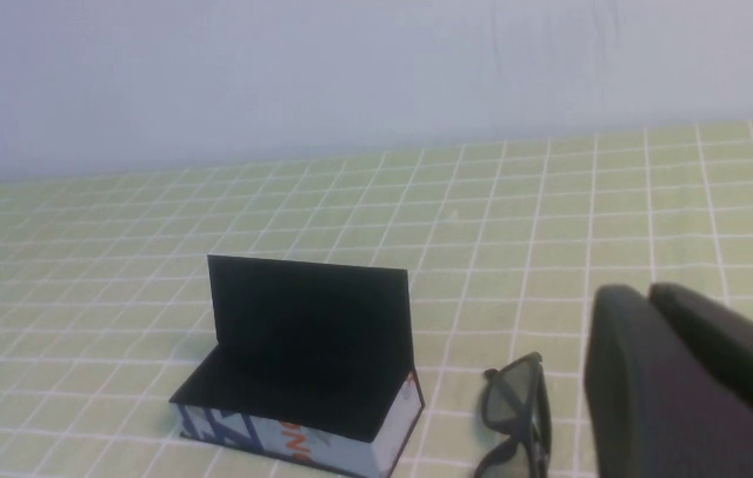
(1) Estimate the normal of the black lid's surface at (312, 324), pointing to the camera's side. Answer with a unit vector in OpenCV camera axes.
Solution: [-0.43, 0.23, -0.87]
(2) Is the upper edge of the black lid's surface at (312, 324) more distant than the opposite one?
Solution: nope
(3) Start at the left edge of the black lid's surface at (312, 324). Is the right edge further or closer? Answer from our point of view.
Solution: closer
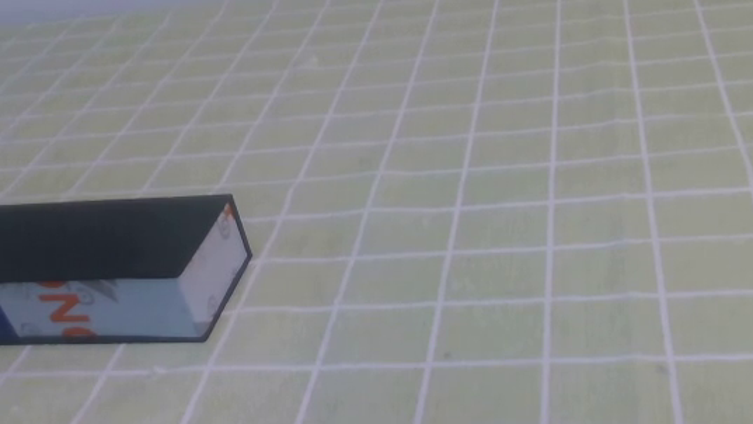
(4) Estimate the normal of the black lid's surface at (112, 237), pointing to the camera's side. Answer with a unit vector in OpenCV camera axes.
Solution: [-0.19, -0.82, -0.54]
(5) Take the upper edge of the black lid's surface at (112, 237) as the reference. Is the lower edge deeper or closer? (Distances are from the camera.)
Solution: closer
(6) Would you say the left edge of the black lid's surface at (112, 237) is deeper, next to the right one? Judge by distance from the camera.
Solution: yep
